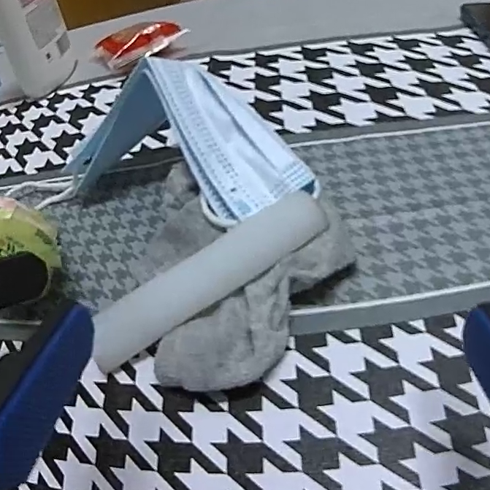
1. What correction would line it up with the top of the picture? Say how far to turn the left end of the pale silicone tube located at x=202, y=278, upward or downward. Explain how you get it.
Ends: left x=87, y=351; right x=317, y=203
Result: turn it 33 degrees up
